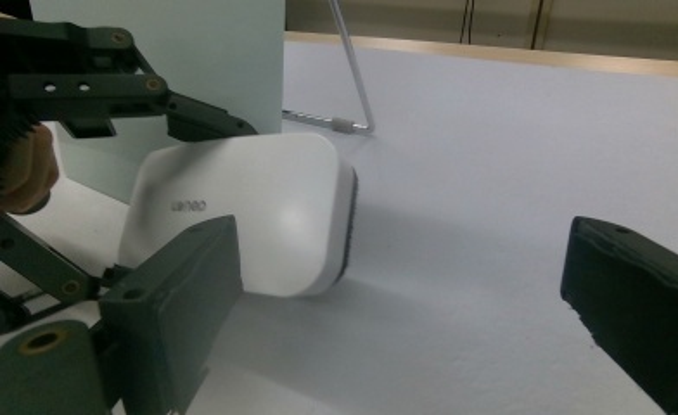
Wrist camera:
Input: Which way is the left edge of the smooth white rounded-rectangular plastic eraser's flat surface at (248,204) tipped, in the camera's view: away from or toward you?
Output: away
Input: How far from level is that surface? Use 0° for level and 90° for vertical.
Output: 36 degrees
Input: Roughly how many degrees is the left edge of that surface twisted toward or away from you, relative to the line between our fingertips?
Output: 23 degrees away
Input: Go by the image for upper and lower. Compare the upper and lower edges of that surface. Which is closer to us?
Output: lower
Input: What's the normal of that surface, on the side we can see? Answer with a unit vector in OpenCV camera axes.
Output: [-0.44, -0.28, -0.85]
